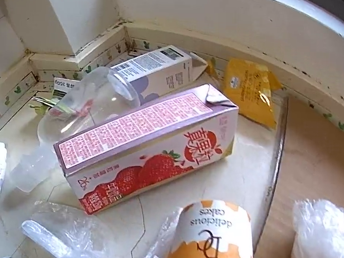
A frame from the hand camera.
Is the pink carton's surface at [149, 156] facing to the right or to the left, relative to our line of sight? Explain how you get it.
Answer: Normal (right, down, forward): [0.48, 0.55, -0.68]
Result: right
